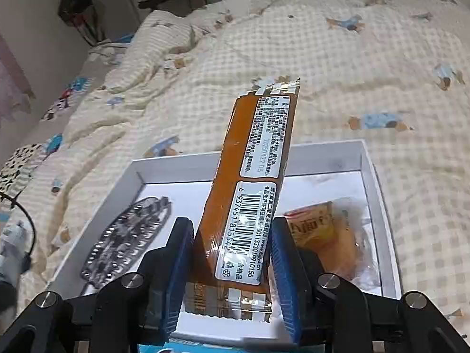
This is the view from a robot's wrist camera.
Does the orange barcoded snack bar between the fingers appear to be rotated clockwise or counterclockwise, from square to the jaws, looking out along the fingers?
clockwise

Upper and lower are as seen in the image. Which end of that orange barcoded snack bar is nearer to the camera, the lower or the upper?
the lower end

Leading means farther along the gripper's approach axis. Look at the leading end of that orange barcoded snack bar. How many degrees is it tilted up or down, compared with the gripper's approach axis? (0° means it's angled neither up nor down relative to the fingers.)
46° up

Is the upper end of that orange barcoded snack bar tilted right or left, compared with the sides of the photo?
right

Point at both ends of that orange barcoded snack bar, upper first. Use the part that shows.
(273, 75) and (213, 317)

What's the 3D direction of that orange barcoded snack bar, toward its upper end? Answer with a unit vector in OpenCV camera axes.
(0.24, -0.88, 0.40)

